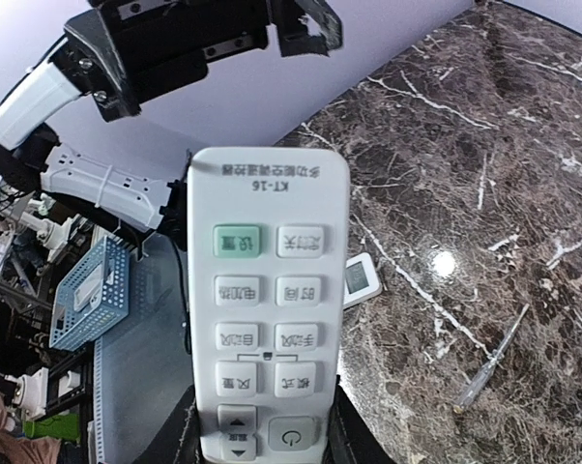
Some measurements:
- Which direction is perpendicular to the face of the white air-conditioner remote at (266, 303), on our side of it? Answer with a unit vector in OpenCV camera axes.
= [0.09, 0.08, -0.99]
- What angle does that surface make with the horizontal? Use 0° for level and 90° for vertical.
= 51 deg
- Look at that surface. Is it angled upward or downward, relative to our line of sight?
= downward
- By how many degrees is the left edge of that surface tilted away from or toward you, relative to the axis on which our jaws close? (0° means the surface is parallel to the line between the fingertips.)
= 1 deg toward me
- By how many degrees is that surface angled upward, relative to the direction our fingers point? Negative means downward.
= 21
